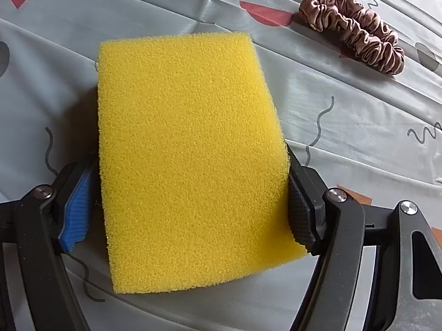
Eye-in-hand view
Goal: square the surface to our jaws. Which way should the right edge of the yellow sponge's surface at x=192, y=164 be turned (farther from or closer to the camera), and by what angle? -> turn it 4 degrees closer to the camera
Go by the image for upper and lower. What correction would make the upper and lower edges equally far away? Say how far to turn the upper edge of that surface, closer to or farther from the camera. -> turn it 14 degrees closer to the camera
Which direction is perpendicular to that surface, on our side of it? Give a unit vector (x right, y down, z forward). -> x=0.18, y=-0.24, z=-0.96
